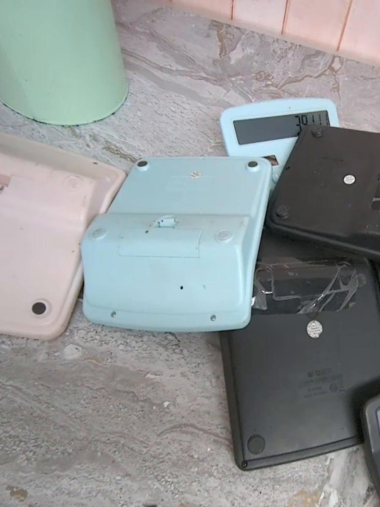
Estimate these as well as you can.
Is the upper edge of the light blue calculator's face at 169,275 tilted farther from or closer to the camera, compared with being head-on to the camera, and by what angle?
closer to the camera by 4°
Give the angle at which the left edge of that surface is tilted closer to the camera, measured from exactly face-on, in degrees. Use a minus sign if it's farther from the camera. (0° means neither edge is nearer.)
-27
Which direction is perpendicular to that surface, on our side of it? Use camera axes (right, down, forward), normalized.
[-0.41, 0.01, -0.91]
